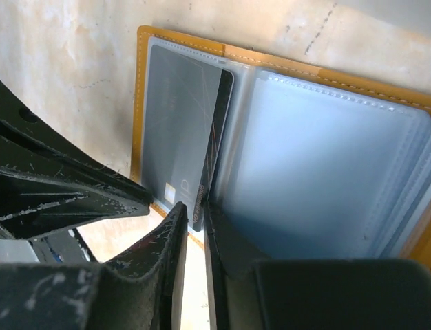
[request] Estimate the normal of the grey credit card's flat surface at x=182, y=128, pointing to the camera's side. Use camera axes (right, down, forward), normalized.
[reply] (-0.68, 0.15, -0.71)
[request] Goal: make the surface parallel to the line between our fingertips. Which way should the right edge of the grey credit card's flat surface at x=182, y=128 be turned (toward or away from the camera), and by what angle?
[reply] turn it 46 degrees away from the camera
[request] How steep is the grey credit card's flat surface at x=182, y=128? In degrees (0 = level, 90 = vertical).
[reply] 2 degrees
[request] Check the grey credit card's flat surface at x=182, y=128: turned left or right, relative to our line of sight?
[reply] left
